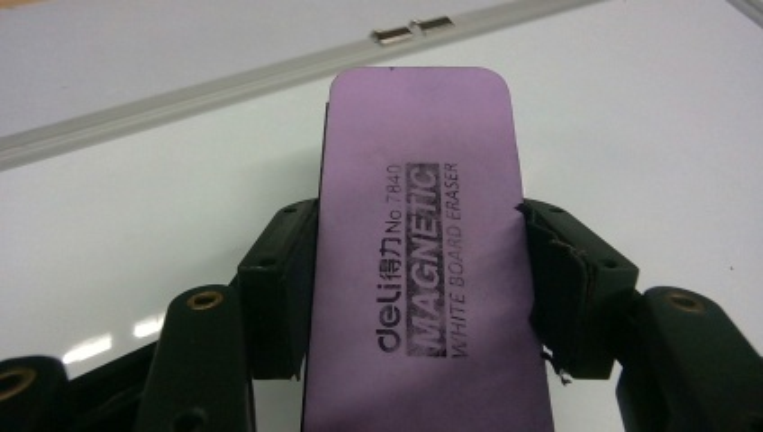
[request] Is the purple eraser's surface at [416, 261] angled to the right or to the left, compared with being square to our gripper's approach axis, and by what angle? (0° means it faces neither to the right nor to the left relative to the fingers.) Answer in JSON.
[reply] {"direction": "left", "degrees": 1}
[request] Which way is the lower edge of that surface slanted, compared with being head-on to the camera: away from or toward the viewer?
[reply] toward
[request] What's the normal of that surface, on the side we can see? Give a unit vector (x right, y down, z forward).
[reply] [-0.01, -0.36, -0.93]
